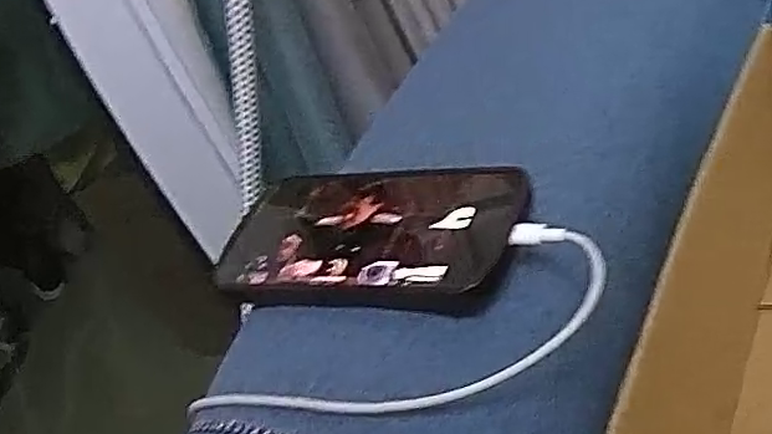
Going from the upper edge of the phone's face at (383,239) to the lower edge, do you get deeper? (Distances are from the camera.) No
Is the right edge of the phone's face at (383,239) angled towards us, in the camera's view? Yes
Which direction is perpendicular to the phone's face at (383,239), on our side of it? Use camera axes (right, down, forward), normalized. x=-0.40, y=-0.72, z=-0.57
